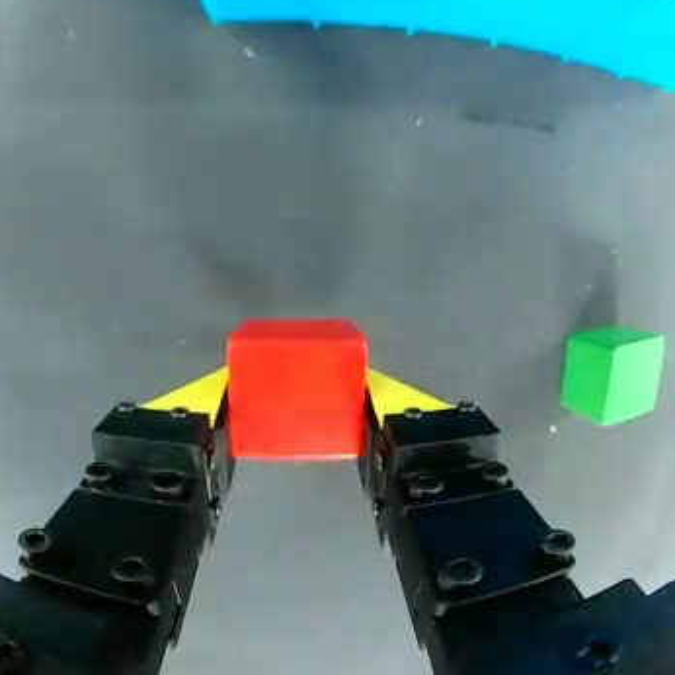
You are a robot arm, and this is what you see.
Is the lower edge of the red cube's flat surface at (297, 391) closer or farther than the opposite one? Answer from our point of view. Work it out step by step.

Normal (right, down, forward): (0.05, 0.13, -0.99)
Result: Farther.

